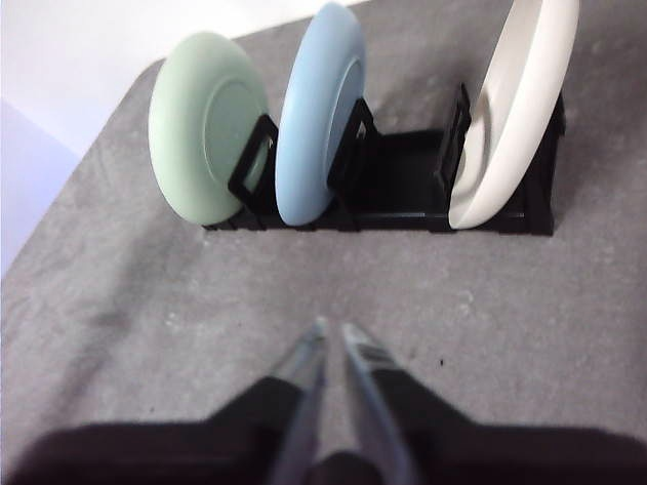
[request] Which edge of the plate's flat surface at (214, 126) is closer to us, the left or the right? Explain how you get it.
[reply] Normal (right, down, forward): x=0.92, y=0.13, z=-0.38
Result: The left edge.
